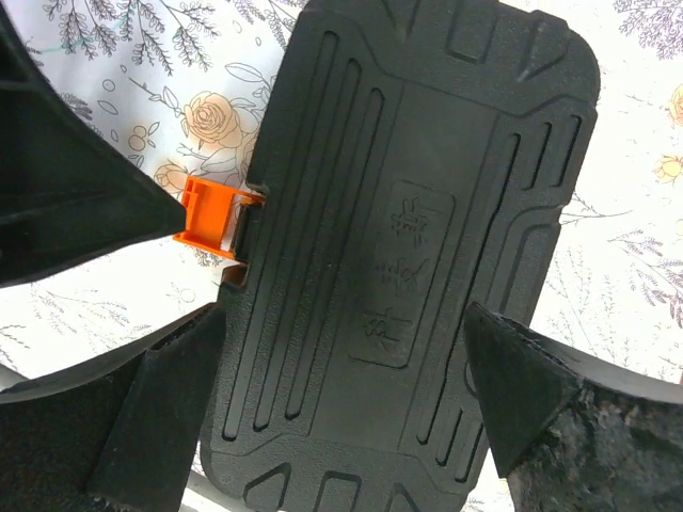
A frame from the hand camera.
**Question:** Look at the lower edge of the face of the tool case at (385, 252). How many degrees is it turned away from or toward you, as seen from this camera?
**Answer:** 6 deg away from me

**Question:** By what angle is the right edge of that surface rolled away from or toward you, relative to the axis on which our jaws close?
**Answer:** 6 deg away from me

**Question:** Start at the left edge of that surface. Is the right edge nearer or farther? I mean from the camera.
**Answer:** farther

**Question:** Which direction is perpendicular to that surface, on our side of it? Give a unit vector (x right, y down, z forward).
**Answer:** [0.08, 0.11, -0.99]

